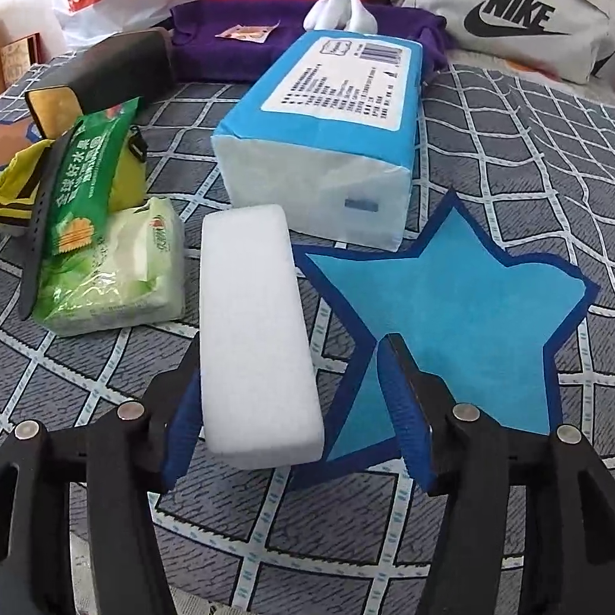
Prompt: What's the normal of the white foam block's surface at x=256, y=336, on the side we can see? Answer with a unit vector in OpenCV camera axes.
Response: x=-0.01, y=-0.48, z=-0.88

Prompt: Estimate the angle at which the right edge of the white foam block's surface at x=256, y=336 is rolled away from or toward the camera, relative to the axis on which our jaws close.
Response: toward the camera by 2 deg

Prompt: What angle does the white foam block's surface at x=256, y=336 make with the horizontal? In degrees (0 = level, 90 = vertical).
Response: 4 deg

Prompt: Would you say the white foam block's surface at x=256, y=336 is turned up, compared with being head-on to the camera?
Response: yes

